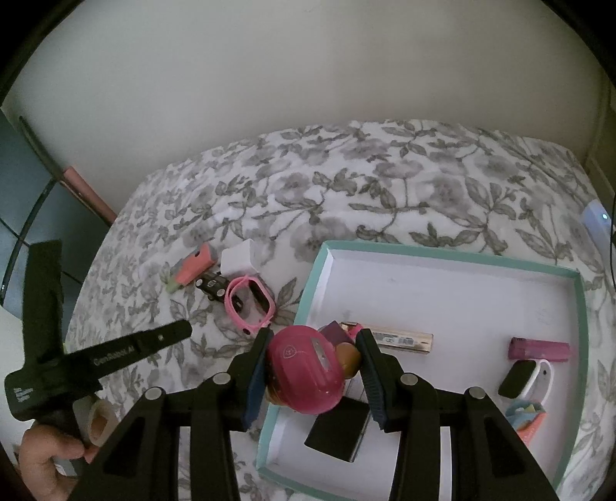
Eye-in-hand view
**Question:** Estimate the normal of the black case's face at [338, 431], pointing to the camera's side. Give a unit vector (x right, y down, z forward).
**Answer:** [-0.32, -0.59, -0.74]

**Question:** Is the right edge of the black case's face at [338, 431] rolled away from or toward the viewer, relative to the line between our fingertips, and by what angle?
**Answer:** 18° toward

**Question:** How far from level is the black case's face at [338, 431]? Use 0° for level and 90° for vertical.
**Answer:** 5°

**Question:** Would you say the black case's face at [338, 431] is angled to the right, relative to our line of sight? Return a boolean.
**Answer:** false

